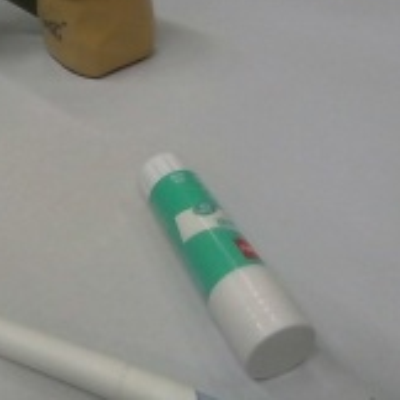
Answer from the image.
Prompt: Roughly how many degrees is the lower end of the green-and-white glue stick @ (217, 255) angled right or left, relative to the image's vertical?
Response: Right by 32°

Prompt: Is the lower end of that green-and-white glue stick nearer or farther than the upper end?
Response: Nearer

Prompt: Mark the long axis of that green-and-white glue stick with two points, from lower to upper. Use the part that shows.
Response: (289, 369) and (154, 156)

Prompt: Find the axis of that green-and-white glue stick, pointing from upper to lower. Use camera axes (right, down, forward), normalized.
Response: (0.42, 0.63, -0.66)

